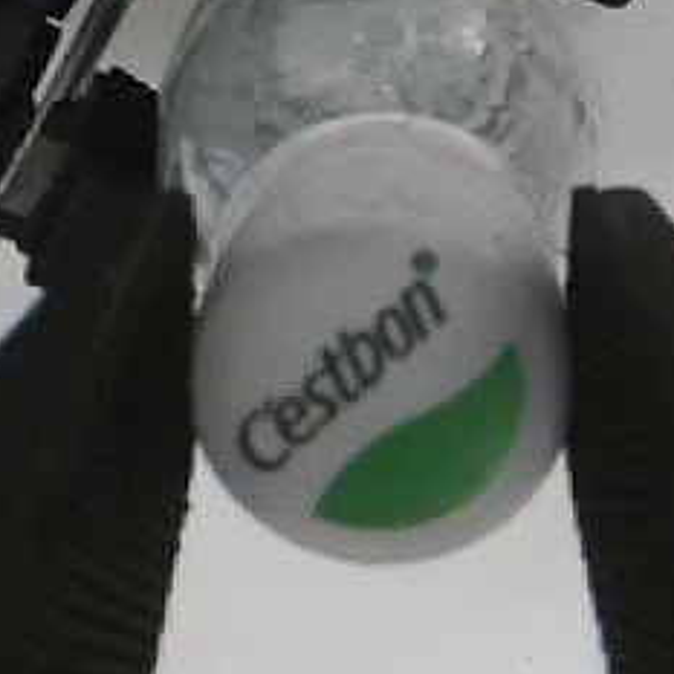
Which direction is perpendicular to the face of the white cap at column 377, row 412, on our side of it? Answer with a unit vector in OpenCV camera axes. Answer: [0.00, 0.35, -0.94]
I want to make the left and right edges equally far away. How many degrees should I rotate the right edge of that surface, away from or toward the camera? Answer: Turn it 1° toward the camera.
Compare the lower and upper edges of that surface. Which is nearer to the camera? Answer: Upper.
